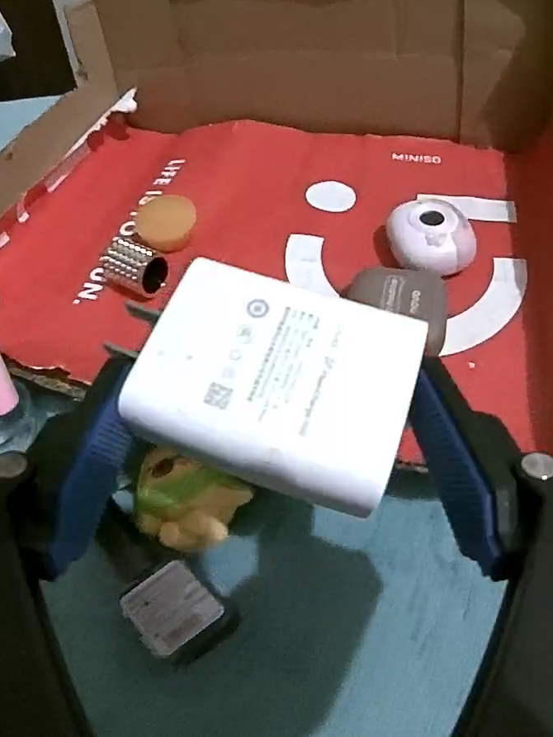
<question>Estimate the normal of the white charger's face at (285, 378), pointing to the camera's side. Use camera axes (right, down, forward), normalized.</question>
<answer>[-0.04, -0.40, -0.92]</answer>
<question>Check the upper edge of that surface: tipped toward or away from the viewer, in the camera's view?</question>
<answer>Away</answer>
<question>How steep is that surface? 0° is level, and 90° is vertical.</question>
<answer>10°</answer>
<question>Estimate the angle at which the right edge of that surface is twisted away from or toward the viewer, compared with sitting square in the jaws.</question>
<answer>Toward by 3°</answer>
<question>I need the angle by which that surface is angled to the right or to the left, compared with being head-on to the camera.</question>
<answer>Left by 2°</answer>
